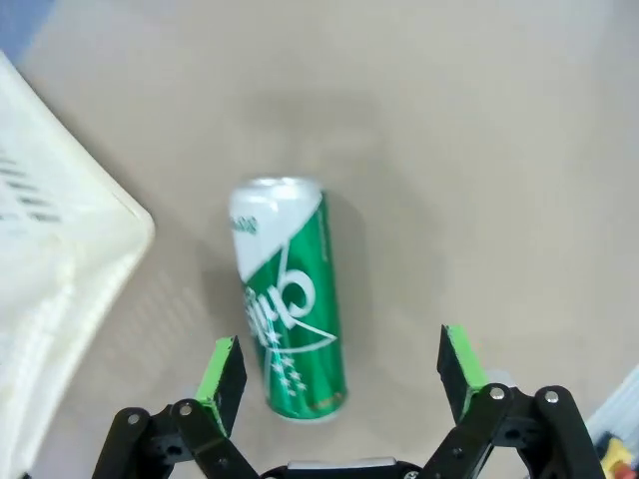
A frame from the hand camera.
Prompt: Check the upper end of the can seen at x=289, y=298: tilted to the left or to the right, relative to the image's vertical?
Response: Left.

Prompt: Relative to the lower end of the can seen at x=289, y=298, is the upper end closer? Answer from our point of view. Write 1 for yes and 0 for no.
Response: 1

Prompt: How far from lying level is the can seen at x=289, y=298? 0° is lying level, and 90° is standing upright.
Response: 0°.

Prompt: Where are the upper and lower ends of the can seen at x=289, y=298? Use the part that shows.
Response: x=273, y=176 and x=308, y=421

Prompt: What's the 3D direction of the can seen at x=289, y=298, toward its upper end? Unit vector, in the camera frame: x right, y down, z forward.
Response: (-0.11, -0.97, -0.20)

